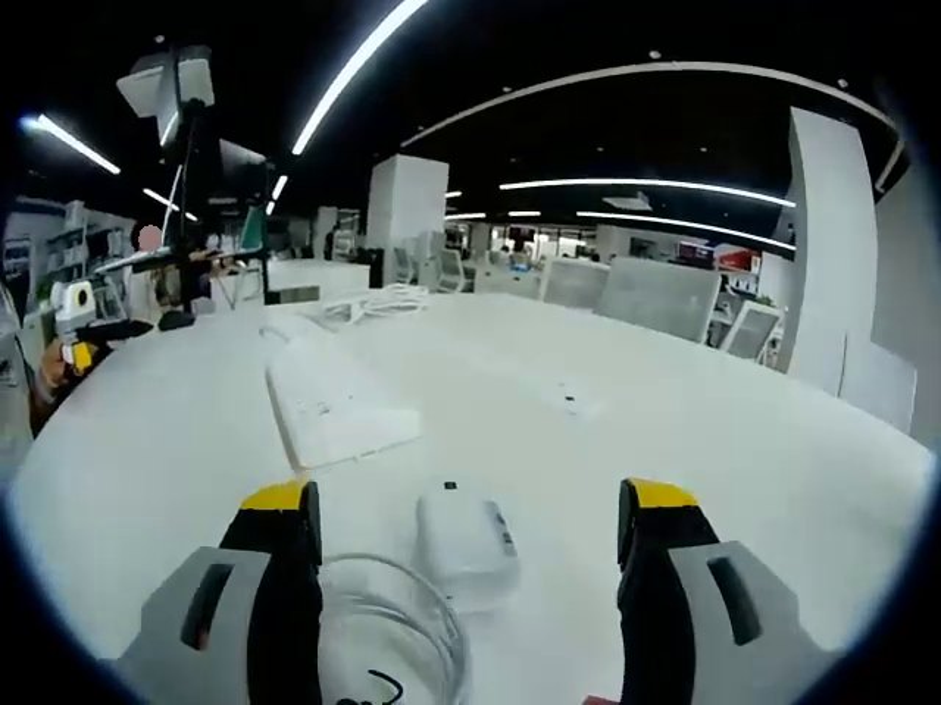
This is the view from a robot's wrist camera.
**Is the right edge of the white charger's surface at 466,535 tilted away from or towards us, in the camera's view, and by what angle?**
Away by 6 degrees.

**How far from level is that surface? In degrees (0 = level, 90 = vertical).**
2 degrees.

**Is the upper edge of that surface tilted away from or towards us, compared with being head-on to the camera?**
Away.

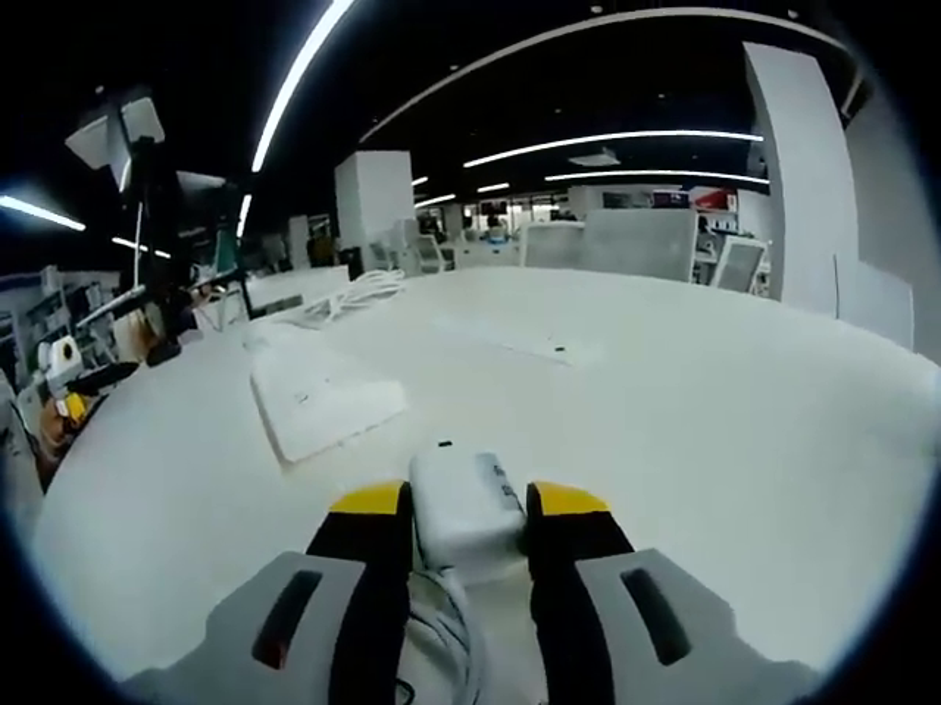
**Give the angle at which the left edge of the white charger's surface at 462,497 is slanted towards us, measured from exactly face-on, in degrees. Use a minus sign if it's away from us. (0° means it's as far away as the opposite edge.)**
-2

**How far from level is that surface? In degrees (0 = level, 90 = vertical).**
5 degrees.

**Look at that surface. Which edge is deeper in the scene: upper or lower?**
Upper.

